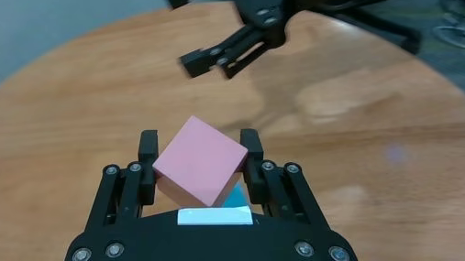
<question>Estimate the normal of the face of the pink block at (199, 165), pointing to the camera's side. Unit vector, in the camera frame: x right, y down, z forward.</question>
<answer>(0.09, -0.45, -0.89)</answer>
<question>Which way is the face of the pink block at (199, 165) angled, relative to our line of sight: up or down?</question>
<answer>up</answer>
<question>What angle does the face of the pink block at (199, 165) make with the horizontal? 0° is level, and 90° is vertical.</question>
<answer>17 degrees</answer>
